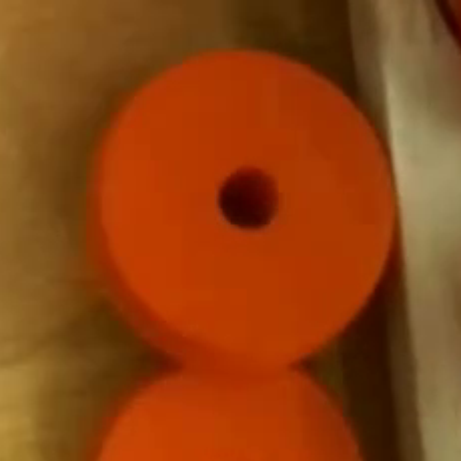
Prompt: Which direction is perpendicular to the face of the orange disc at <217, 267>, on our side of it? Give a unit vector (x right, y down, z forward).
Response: [0.22, -0.23, -0.95]

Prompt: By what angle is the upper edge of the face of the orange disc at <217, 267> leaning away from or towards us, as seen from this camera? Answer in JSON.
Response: {"direction": "away", "degrees": 12}

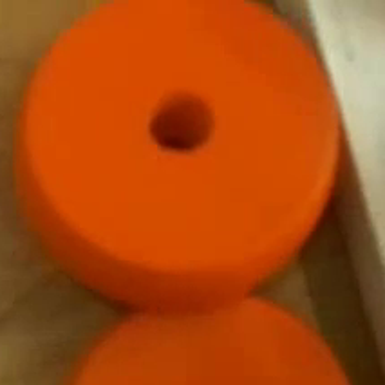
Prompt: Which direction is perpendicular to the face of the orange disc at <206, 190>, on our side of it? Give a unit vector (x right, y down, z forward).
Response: [0.15, -0.39, -0.91]

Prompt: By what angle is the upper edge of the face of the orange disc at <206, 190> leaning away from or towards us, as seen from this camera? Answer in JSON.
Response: {"direction": "away", "degrees": 23}

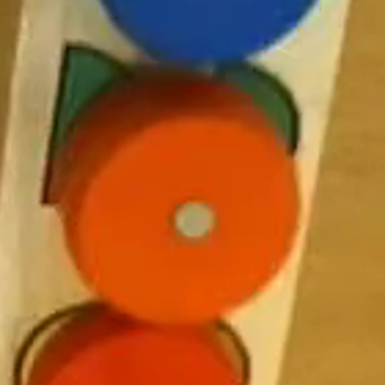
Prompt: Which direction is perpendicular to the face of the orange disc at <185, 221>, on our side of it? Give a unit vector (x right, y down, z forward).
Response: [0.29, 0.33, -0.90]

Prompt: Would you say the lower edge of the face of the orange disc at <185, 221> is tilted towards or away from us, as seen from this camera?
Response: Away

